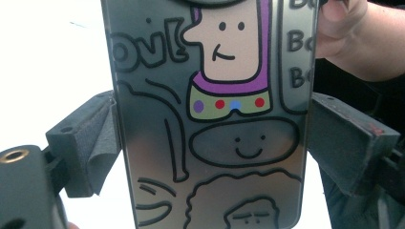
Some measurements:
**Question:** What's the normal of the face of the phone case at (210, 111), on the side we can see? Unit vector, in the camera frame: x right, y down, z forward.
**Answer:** x=0.09, y=0.24, z=-0.97

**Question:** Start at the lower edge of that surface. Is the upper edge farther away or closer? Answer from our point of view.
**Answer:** Closer

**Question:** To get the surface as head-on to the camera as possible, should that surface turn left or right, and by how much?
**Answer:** Turn it left by 7 degrees

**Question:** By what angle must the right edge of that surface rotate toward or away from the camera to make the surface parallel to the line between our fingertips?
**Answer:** Turn it toward the camera by 5 degrees

